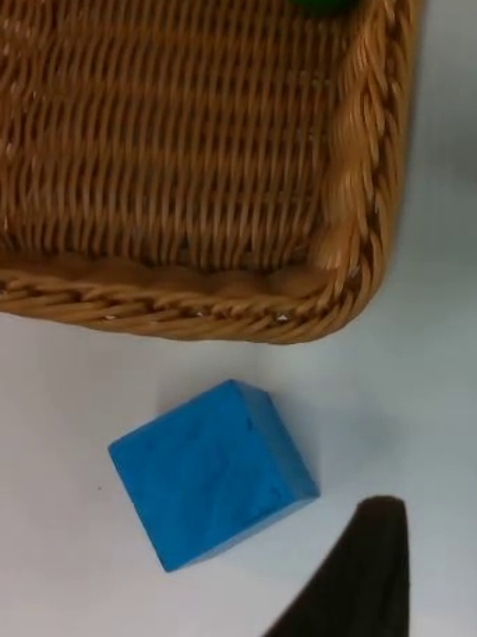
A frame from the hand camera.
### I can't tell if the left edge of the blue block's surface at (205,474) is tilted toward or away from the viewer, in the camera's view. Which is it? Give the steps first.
Normal (right, down, forward): (-0.26, -0.18, -0.95)
Result: away

